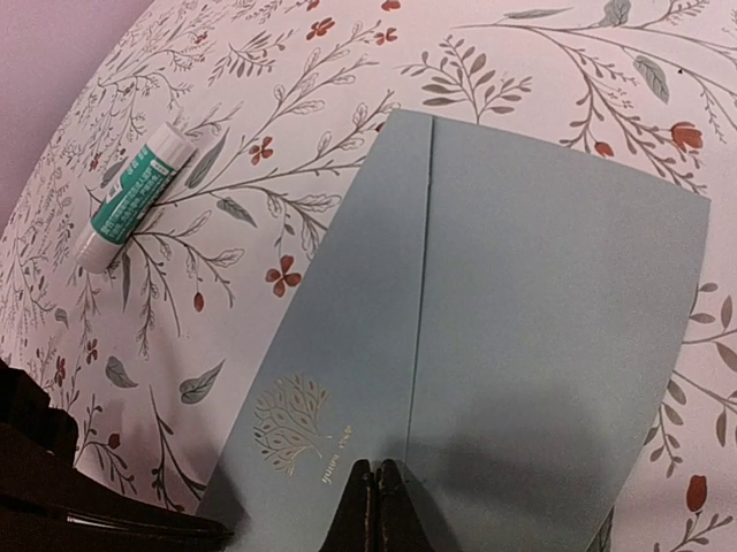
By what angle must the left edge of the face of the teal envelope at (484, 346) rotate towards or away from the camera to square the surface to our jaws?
Turn it 23° towards the camera
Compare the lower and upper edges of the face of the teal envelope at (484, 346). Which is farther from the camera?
The upper edge
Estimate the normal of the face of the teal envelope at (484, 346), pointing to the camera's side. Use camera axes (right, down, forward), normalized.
(-0.40, -0.31, -0.86)
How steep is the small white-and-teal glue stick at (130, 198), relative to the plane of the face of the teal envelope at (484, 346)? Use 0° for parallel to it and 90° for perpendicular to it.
1°
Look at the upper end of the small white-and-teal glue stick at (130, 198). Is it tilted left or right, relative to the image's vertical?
Right
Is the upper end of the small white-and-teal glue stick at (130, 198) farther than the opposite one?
No
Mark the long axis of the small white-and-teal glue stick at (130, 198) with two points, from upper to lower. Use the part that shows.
(180, 132) and (85, 269)
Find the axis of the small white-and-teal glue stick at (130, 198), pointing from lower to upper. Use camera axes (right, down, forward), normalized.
(0.67, -0.74, -0.07)
